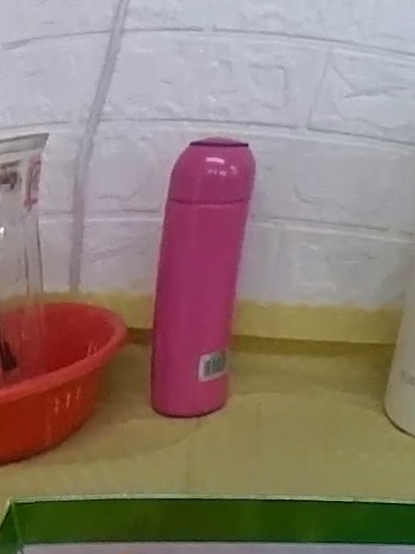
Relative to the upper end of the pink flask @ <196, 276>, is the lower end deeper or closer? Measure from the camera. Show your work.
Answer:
Ends: lower <181, 417>; upper <225, 138>
Axis, upper to lower (right, down, forward): [-0.09, 0.98, 0.20]
Result: deeper
